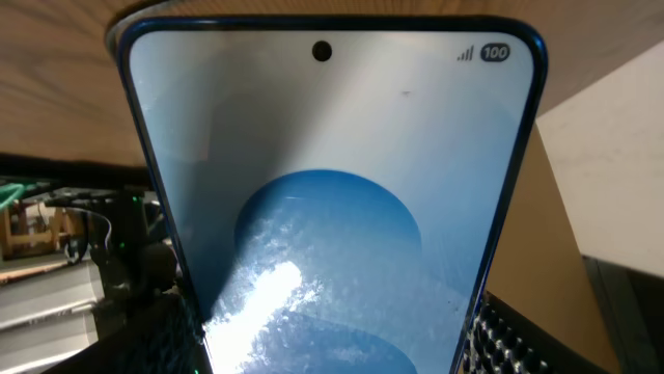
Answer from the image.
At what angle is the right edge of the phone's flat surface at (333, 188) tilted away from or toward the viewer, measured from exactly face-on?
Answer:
4° toward
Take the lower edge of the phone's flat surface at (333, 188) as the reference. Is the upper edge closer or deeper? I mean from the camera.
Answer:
Closer
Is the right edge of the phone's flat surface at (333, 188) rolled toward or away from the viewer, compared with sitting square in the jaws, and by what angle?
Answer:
3° toward
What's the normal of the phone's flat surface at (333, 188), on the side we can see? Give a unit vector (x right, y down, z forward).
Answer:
x=-0.07, y=0.42, z=-0.91
